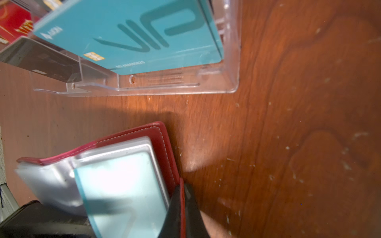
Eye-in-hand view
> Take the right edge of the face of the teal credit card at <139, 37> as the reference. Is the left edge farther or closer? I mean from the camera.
farther
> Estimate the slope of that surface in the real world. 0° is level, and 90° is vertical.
76 degrees
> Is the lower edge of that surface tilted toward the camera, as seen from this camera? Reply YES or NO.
NO
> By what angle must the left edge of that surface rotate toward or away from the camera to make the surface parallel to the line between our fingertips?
turn it 6 degrees toward the camera
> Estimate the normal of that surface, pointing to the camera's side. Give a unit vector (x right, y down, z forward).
(-0.10, 0.99, -0.11)
